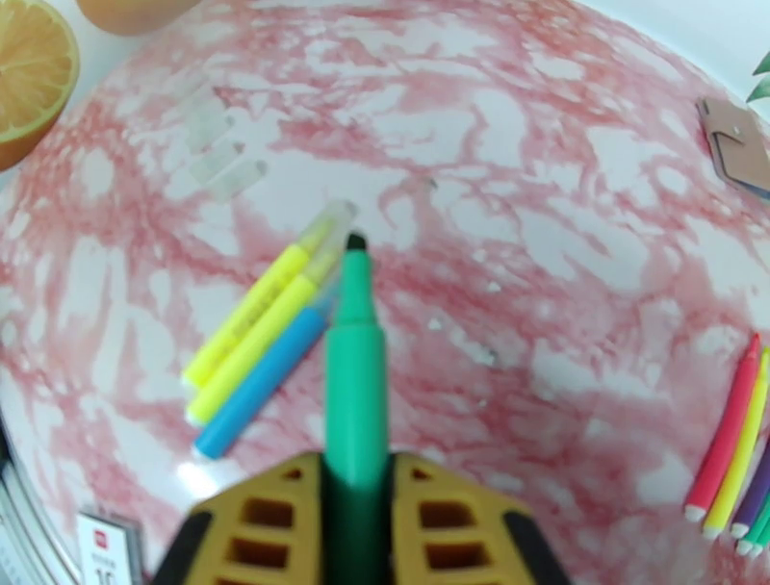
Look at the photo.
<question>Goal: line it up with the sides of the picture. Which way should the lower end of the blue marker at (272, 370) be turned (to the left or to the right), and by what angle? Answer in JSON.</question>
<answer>{"turn": "right", "degrees": 39}</answer>
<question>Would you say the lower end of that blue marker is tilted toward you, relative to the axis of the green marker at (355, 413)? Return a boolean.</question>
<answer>false</answer>
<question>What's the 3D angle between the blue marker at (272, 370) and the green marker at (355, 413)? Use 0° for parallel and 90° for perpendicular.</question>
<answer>37 degrees</answer>
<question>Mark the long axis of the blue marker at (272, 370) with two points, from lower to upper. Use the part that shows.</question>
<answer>(202, 456) and (343, 282)</answer>
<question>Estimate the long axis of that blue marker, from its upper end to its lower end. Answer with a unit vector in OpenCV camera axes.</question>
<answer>(-0.59, 0.75, -0.30)</answer>
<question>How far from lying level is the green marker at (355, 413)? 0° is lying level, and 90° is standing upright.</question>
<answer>0 degrees</answer>
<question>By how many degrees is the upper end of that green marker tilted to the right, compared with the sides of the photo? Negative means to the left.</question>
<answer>1</answer>
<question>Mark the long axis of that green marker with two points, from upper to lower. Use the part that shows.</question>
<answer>(358, 233) and (354, 584)</answer>
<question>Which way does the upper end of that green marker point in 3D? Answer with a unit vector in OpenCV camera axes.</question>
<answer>(-0.01, -0.92, 0.38)</answer>
